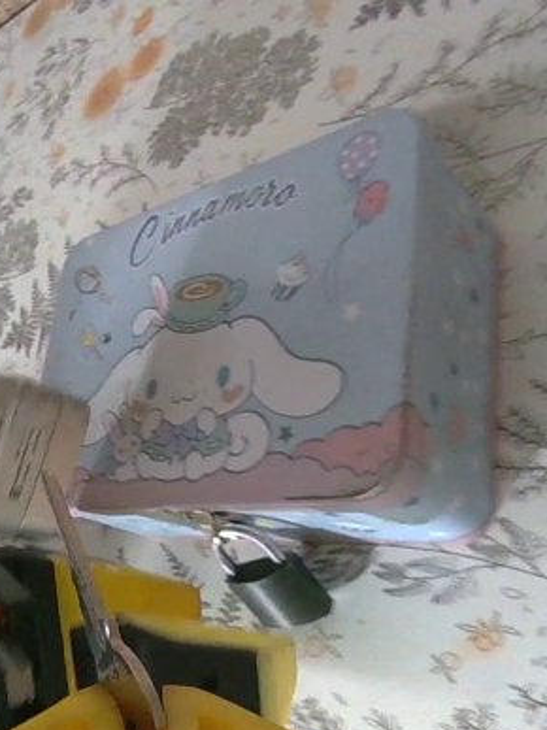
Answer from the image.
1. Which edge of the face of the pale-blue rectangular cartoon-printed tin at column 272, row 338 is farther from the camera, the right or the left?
Left
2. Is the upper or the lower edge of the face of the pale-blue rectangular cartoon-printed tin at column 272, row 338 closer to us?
Lower
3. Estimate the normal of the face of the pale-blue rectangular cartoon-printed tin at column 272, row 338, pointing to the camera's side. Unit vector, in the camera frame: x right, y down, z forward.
x=-0.57, y=-0.34, z=-0.74
